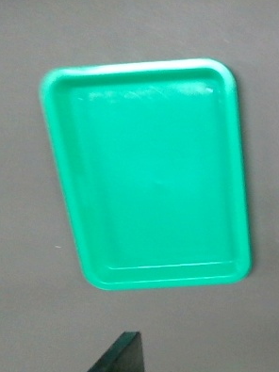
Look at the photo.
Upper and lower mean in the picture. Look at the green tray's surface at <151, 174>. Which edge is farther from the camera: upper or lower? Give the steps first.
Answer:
Normal (right, down, forward): (-0.32, 0.22, -0.92)
Result: Lower
